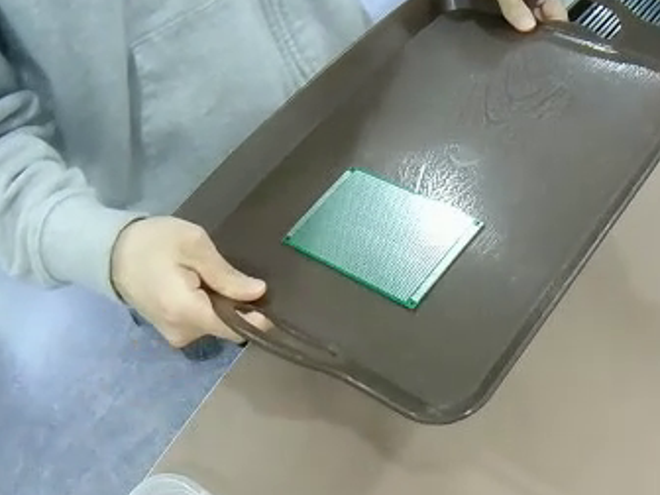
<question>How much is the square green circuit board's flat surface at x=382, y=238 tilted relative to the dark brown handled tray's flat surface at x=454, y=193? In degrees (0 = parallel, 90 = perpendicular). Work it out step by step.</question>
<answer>Normal (right, down, forward): x=-0.30, y=-0.61, z=-0.73
Other normal: x=-0.31, y=-0.60, z=-0.73
Result: 1°</answer>
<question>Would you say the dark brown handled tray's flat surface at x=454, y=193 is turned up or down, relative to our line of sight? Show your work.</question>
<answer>Normal (right, down, forward): x=-0.31, y=-0.60, z=-0.73
Result: up</answer>
